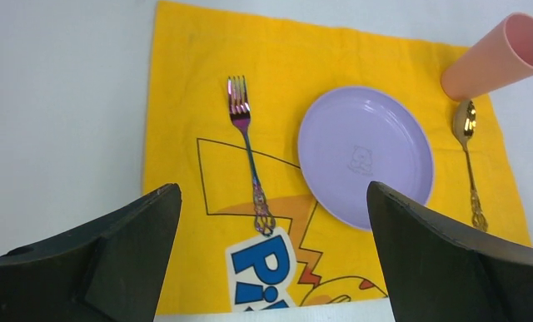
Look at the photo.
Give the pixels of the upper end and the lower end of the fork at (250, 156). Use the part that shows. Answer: (232, 76) and (268, 236)
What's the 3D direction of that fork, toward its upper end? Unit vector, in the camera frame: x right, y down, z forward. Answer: (-0.22, -0.96, 0.19)
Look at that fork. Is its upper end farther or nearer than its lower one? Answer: Farther.
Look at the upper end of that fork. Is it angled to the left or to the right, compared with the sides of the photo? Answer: To the left.
